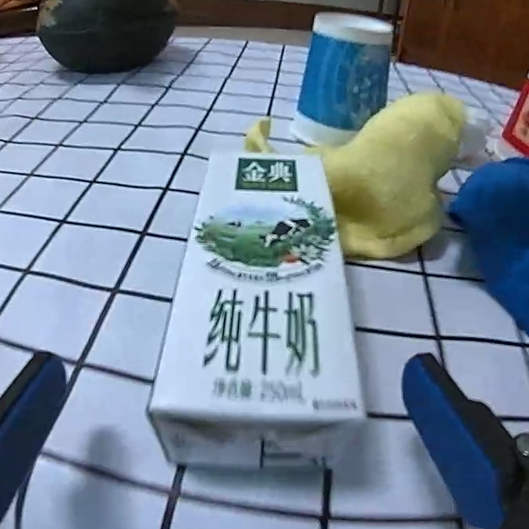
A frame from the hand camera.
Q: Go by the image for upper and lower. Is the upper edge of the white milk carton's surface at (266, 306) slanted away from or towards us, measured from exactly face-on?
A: Away from us.
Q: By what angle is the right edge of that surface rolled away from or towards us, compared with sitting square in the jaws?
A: 0°.
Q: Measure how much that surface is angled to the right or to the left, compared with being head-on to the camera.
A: To the right by 6°.
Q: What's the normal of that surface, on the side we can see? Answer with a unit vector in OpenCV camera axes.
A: [0.07, -0.74, -0.67]
